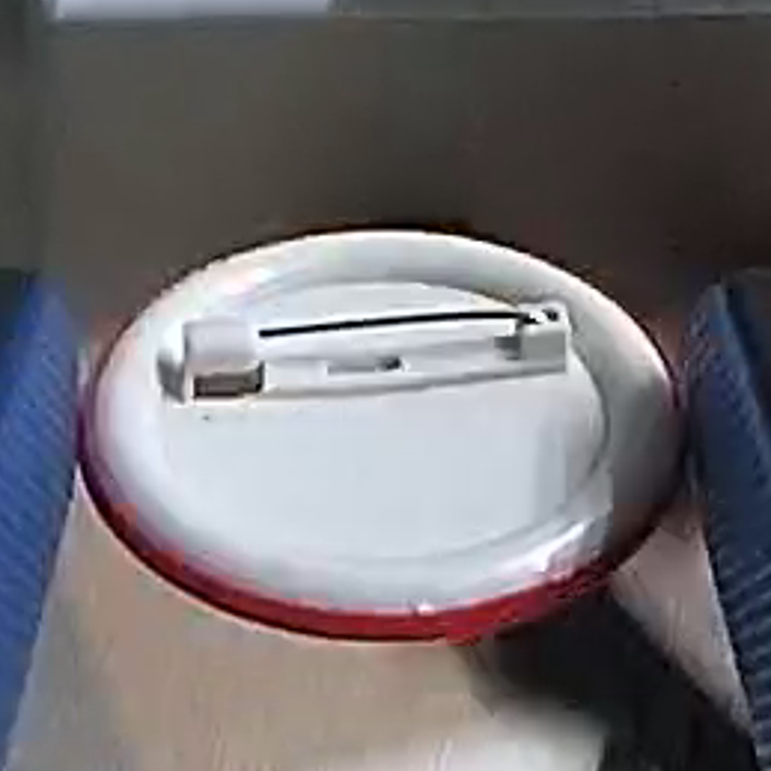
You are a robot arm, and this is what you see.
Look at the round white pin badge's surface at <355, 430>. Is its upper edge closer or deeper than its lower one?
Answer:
deeper
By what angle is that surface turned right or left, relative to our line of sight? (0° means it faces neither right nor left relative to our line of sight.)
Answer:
left by 1°
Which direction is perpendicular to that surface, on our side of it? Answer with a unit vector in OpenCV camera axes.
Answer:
[0.00, -0.61, -0.79]
